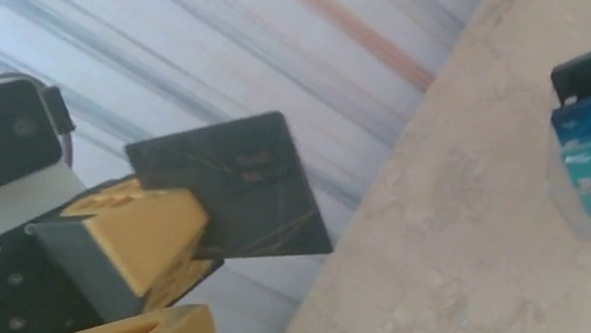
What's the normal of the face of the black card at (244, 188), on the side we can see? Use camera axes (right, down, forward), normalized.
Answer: x=-0.56, y=0.37, z=-0.74
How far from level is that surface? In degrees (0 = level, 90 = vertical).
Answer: 62 degrees.
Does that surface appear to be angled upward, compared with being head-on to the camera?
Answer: No.
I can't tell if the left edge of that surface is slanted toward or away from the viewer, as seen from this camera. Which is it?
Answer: Away.
